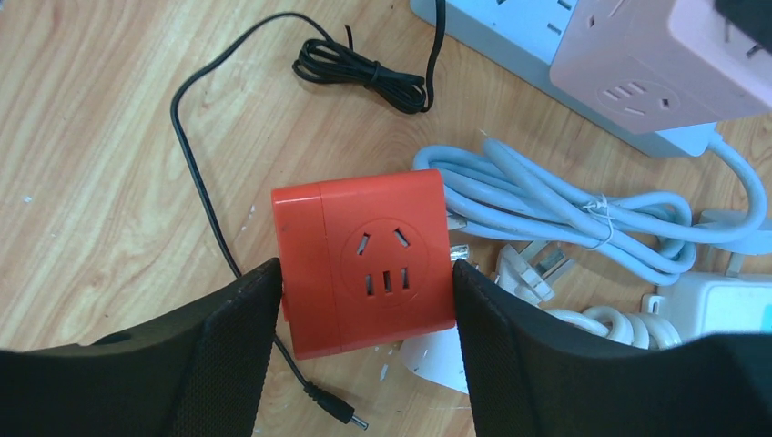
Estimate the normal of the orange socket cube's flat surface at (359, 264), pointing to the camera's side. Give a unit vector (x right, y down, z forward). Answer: (0.18, 0.12, -0.98)
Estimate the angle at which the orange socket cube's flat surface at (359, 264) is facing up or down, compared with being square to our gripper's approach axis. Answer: up by 43°
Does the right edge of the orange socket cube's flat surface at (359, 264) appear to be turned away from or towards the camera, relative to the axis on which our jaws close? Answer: away
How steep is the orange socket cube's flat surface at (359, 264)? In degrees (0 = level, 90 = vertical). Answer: 5°
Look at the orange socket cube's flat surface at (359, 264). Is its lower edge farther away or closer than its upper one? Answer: farther away
